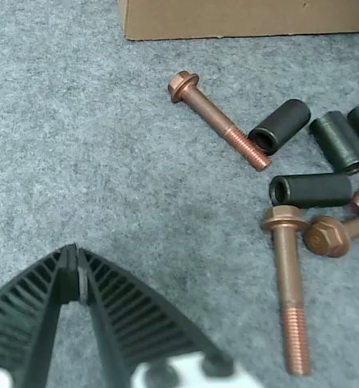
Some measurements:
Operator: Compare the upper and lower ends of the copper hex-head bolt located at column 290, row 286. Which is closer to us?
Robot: The lower end
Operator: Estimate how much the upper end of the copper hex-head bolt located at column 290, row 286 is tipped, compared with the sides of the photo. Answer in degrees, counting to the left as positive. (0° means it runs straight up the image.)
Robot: 6
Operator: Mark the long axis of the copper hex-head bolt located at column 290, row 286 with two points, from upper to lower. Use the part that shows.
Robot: column 280, row 205 and column 299, row 375
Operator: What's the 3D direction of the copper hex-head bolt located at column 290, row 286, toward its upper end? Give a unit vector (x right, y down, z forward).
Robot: x=0.01, y=-0.90, z=0.43
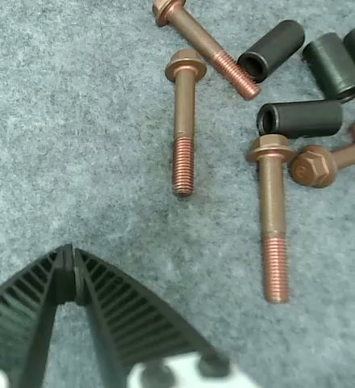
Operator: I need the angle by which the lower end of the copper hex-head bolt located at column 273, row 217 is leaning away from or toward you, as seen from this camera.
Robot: 14 deg toward me
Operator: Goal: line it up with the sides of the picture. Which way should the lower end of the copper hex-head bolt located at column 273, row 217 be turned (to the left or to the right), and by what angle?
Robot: Turn it 3 deg to the left
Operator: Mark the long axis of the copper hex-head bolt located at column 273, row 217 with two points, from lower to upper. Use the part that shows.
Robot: column 277, row 303 and column 269, row 134
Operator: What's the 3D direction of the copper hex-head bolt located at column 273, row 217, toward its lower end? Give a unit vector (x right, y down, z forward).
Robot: x=-0.02, y=0.96, z=-0.29
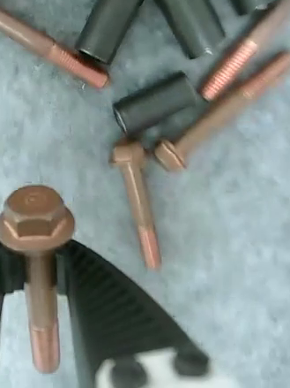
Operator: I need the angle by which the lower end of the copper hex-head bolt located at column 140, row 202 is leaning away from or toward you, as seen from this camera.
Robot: 33 deg away from me
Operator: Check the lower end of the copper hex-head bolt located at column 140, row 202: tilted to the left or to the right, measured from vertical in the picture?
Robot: To the right
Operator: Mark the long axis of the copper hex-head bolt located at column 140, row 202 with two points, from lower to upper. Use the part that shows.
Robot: column 154, row 268 and column 125, row 139
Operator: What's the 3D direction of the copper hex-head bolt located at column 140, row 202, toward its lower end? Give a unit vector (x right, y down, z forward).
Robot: x=0.17, y=0.84, z=0.51
